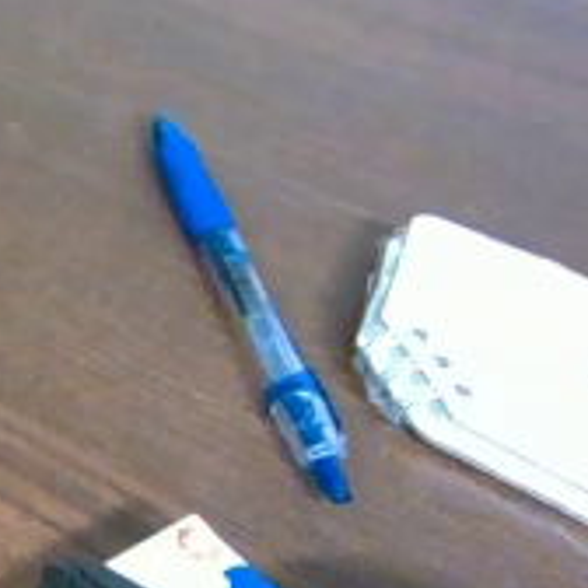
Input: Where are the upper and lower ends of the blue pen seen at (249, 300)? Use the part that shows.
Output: (157, 117) and (350, 501)
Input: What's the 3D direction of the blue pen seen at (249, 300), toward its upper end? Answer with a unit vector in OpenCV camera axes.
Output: x=-0.32, y=-0.74, z=0.60
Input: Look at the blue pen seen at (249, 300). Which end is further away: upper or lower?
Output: The upper end
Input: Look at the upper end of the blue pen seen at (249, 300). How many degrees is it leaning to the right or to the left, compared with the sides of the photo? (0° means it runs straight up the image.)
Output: 27 deg to the left
